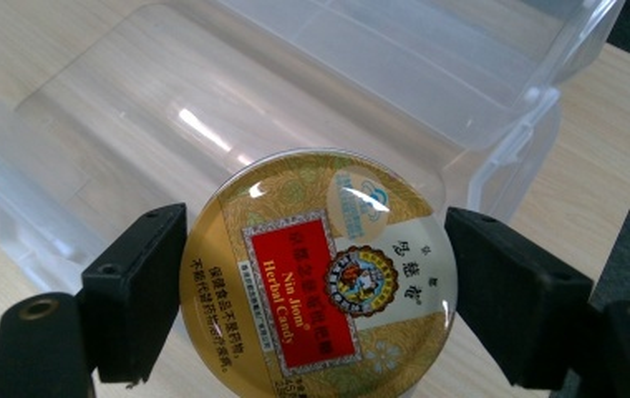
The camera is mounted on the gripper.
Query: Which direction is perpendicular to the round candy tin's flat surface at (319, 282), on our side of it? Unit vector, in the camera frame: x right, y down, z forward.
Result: (0.08, -0.03, -1.00)
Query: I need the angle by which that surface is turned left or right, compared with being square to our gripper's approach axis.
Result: 2° left
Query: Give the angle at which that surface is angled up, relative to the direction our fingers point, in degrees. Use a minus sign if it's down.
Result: 20
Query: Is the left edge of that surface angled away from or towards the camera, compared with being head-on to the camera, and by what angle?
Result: 5° towards the camera
